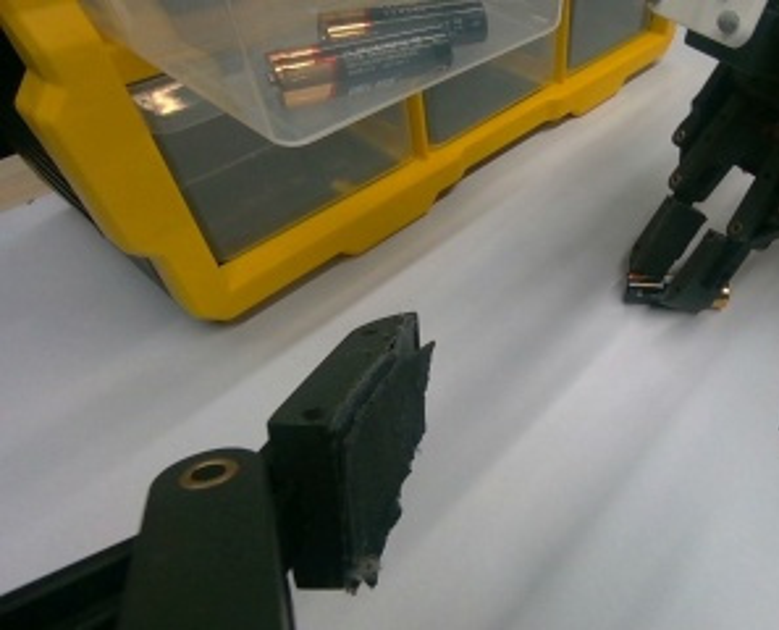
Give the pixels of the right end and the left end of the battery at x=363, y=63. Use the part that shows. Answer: x=451, y=45 and x=271, y=83
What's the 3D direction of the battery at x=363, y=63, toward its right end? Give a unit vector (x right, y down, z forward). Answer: (0.77, -0.46, 0.44)
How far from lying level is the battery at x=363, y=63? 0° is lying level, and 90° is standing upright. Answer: 8°
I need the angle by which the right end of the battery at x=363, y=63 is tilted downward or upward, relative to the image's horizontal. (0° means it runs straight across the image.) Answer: upward by 12°
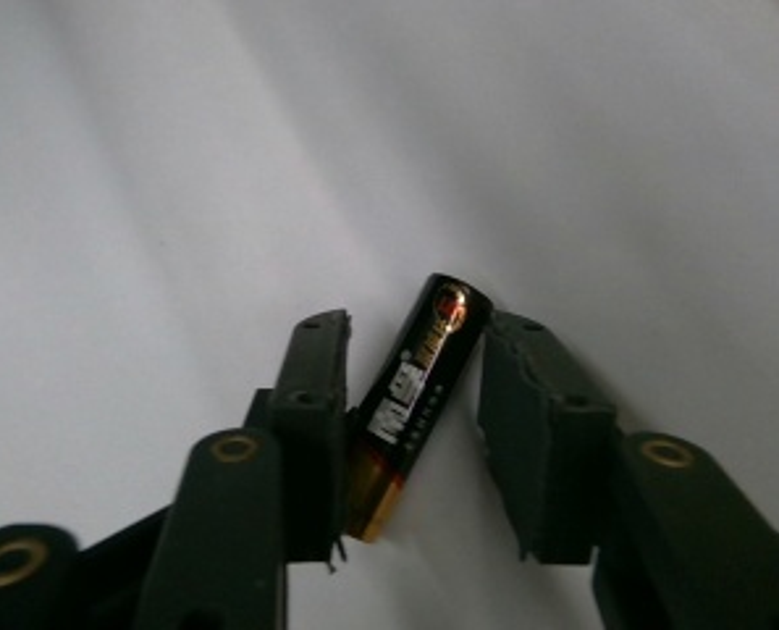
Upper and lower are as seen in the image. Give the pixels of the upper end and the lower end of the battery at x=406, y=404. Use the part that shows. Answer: x=462, y=281 and x=348, y=533
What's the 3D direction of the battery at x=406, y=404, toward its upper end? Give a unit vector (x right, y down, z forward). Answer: (0.42, -0.90, 0.14)
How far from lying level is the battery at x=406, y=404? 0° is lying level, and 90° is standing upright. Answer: 2°
